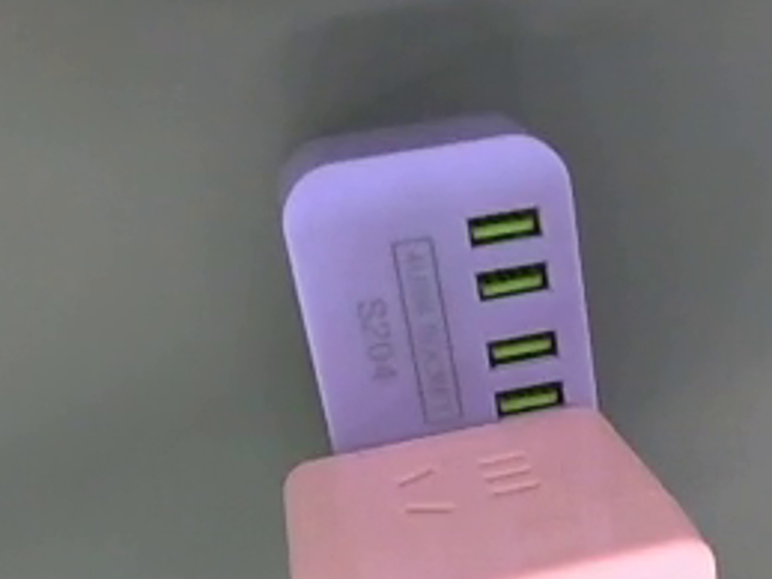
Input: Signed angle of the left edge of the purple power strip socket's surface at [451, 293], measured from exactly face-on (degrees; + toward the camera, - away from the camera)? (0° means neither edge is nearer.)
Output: 8
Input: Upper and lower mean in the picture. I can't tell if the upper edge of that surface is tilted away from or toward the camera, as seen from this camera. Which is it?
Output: Toward the camera.
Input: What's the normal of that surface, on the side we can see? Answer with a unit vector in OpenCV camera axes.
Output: x=0.09, y=0.23, z=-0.97
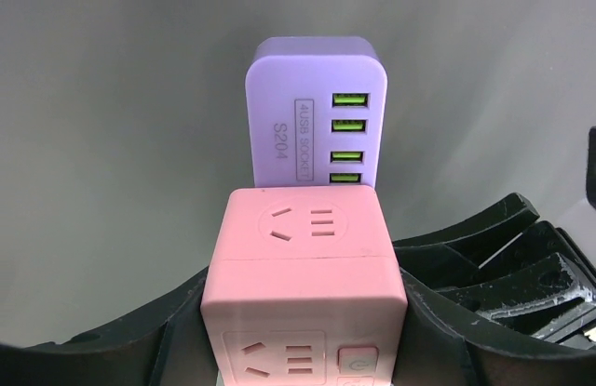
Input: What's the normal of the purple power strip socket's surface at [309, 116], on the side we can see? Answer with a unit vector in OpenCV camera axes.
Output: x=0.03, y=0.48, z=-0.88
